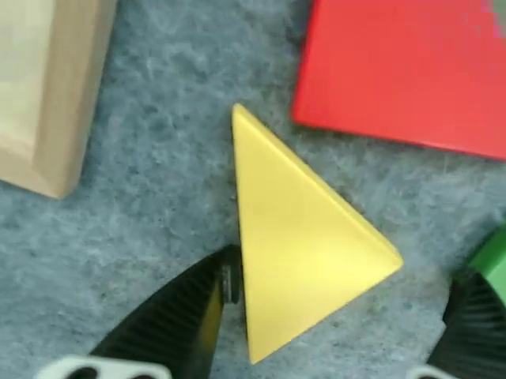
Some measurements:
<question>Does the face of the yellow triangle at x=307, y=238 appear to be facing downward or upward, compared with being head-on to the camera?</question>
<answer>Downward.</answer>
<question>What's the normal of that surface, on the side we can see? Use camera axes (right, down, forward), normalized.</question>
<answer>x=0.02, y=0.39, z=-0.92</answer>
